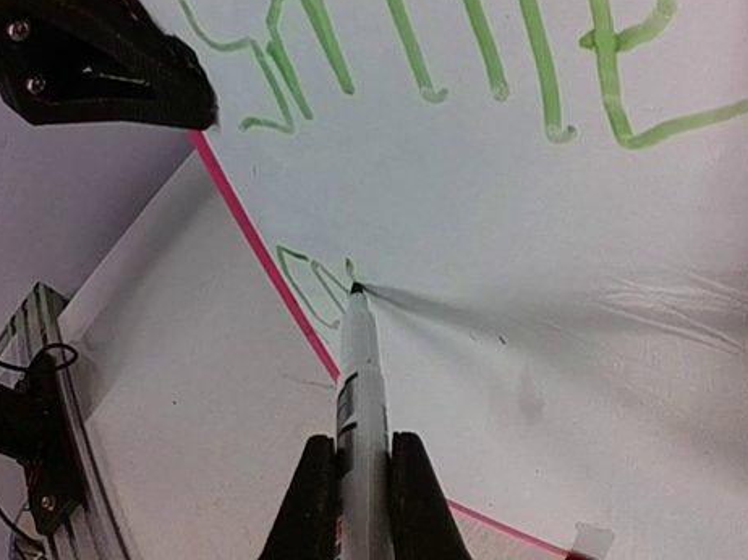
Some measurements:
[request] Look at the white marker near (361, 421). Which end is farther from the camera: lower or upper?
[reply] the upper end
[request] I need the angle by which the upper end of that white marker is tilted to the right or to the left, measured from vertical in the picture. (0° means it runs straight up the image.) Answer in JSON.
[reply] {"direction": "left", "degrees": 2}
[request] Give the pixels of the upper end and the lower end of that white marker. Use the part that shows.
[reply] (356, 284) and (366, 559)
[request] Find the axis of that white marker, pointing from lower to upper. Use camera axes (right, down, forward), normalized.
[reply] (-0.04, -0.47, 0.88)
